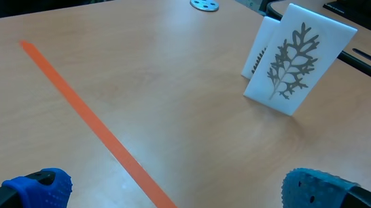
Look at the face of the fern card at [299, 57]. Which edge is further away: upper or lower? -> lower
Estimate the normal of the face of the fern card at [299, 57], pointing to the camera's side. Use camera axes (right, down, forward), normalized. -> x=-0.46, y=0.50, z=-0.73
